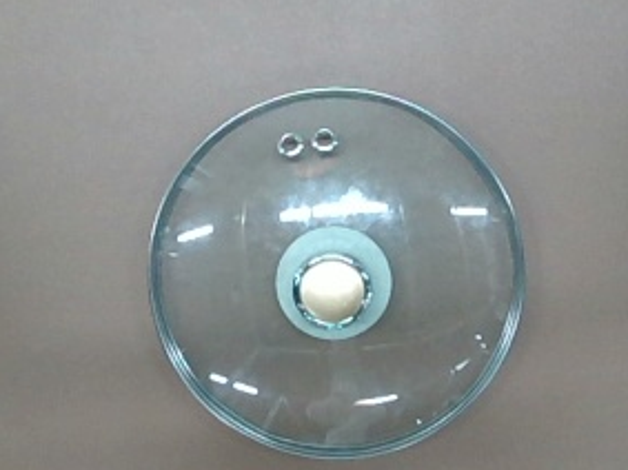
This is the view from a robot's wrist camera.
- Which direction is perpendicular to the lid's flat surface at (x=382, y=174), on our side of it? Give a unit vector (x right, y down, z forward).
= [-0.03, 0.11, -0.99]
